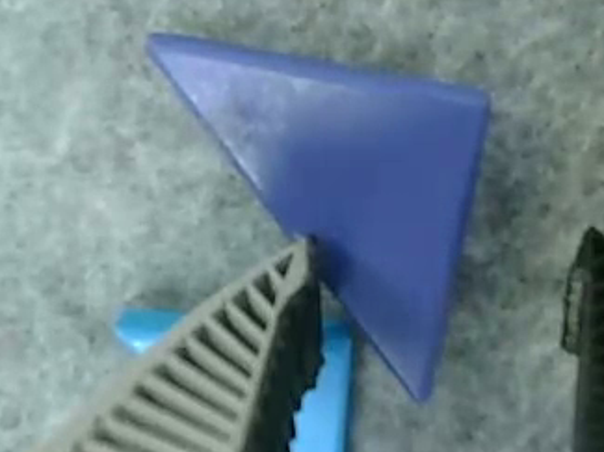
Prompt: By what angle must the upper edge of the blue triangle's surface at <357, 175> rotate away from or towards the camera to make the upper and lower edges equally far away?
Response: Turn it away from the camera by 12°.

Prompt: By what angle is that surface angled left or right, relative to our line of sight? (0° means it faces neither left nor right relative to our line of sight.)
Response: Left by 5°.

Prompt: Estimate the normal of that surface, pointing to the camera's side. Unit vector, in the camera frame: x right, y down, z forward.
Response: [-0.15, 0.26, -0.95]

